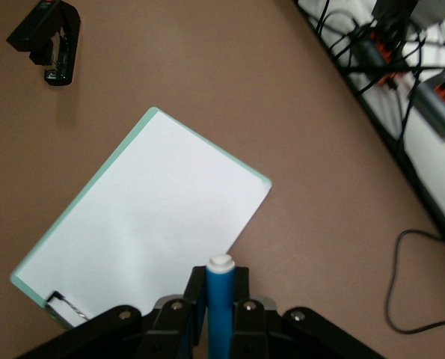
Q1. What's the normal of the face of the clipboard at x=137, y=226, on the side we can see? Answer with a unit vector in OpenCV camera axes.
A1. x=-0.08, y=-0.28, z=-0.96

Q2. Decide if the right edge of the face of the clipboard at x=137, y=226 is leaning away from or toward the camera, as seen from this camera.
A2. Toward.

